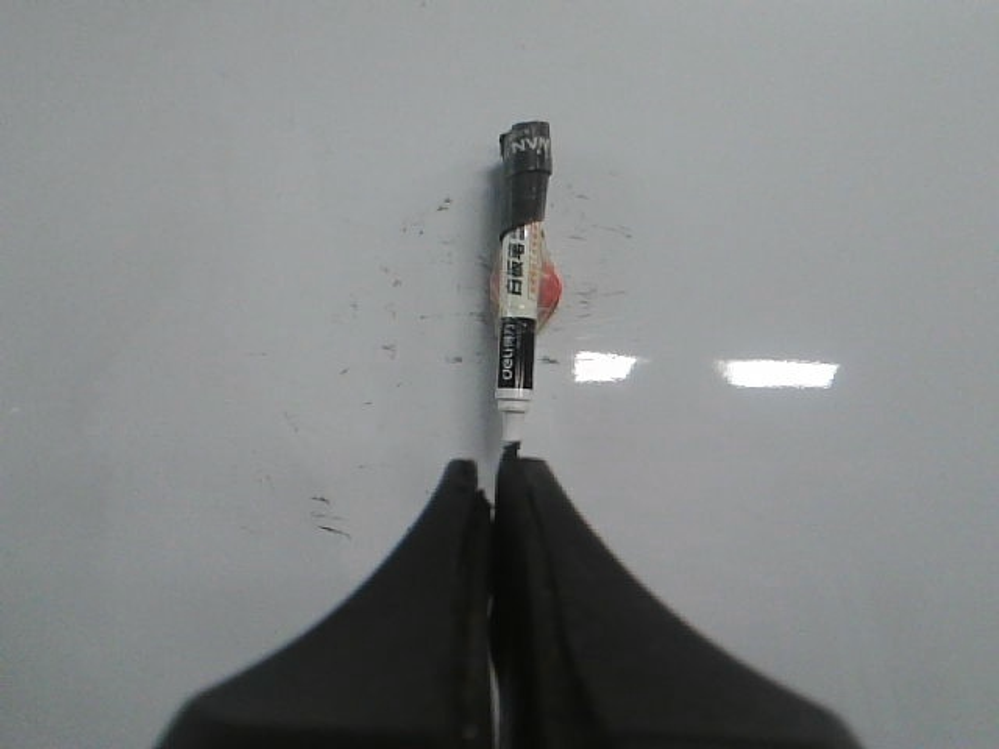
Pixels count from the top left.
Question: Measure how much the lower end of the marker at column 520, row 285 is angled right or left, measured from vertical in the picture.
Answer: Left by 4°

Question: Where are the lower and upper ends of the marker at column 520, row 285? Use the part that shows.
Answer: column 510, row 444 and column 532, row 121

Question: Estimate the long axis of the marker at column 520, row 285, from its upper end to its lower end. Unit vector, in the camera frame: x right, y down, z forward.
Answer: x=-0.07, y=1.00, z=-0.06

